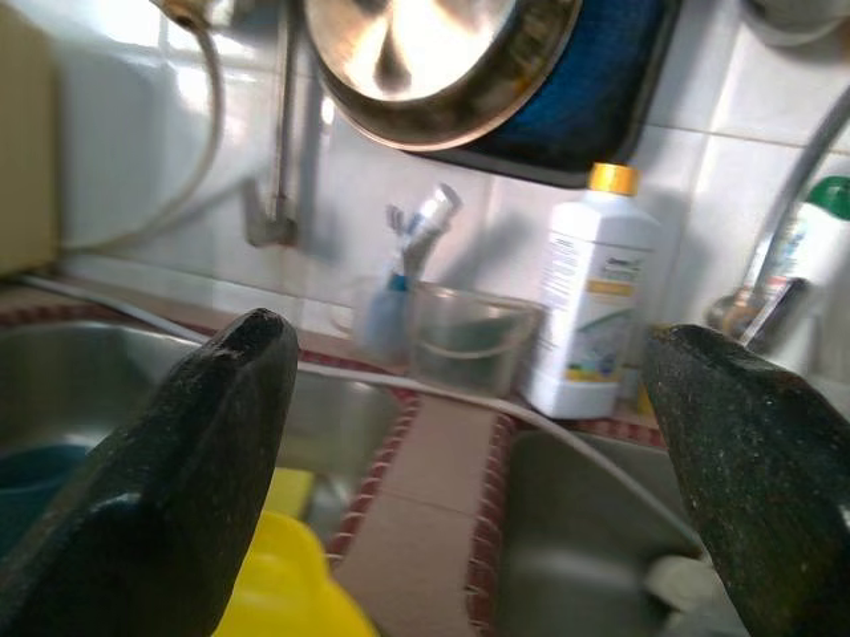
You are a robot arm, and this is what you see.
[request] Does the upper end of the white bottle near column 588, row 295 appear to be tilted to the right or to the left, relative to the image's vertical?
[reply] Right.
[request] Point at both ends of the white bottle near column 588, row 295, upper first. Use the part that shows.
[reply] column 612, row 165 and column 566, row 420
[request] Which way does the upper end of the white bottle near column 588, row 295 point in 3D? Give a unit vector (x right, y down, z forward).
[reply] x=0.12, y=-0.97, z=-0.21
